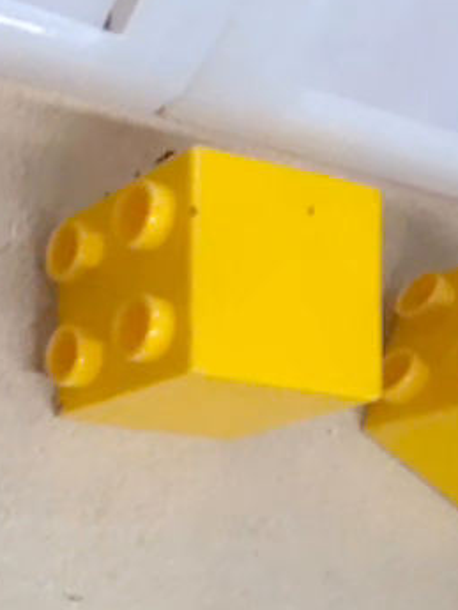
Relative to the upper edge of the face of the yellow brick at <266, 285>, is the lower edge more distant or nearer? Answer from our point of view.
Nearer
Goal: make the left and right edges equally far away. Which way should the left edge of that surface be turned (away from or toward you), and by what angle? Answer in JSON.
{"turn": "away", "degrees": 42}
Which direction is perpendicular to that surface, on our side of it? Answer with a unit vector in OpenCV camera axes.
(0.62, -0.28, -0.73)
